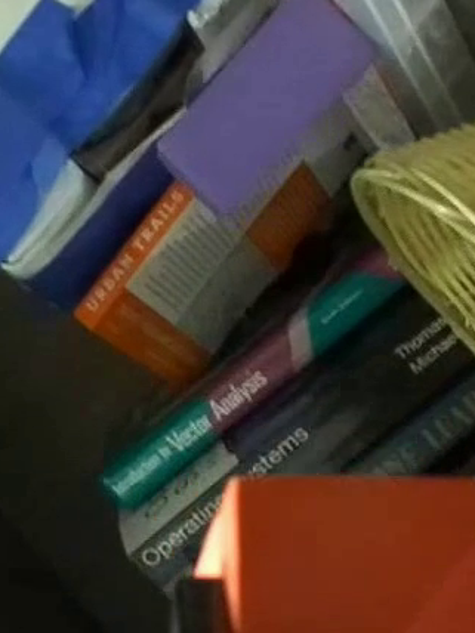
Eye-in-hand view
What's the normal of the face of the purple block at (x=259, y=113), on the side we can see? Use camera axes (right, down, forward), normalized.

x=0.05, y=0.07, z=-1.00

